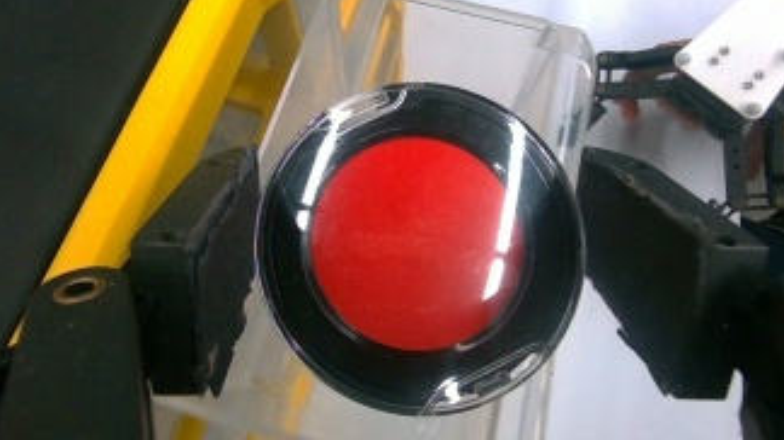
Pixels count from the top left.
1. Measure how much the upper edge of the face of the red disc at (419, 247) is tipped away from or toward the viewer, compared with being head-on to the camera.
3° away
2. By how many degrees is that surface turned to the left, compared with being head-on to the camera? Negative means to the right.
-7
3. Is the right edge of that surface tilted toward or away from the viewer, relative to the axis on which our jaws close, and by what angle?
2° away
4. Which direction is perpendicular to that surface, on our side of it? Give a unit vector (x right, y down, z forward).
[0.06, -0.11, -0.99]
